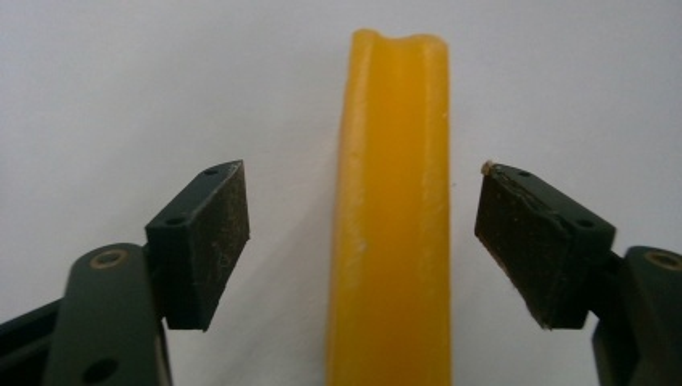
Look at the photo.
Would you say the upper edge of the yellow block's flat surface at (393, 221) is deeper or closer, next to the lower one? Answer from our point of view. Deeper
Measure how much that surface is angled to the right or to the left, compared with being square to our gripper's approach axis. 2° to the right
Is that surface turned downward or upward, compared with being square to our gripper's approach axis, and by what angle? 31° upward
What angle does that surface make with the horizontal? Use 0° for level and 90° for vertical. 1°
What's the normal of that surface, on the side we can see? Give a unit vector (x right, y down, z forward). [0.03, -0.23, -0.97]
